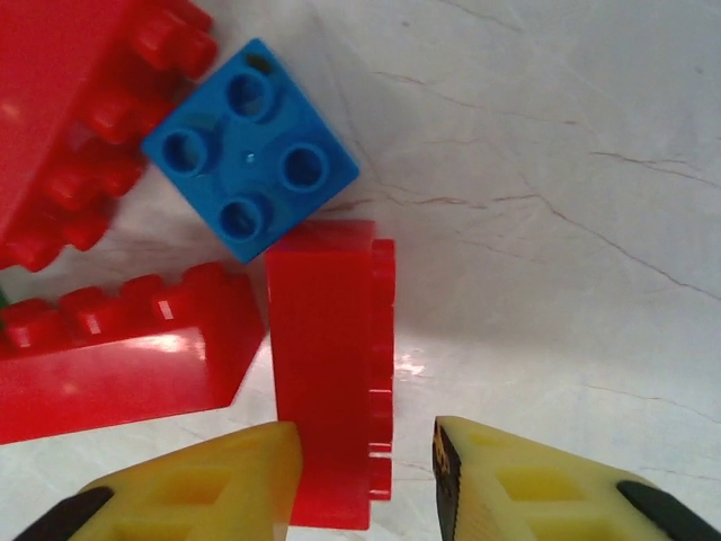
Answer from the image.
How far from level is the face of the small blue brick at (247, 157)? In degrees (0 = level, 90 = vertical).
2 deg.
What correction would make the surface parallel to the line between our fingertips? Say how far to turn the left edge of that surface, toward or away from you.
0 deg.
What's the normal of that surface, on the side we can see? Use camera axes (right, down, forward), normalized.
[0.00, 0.27, -0.96]
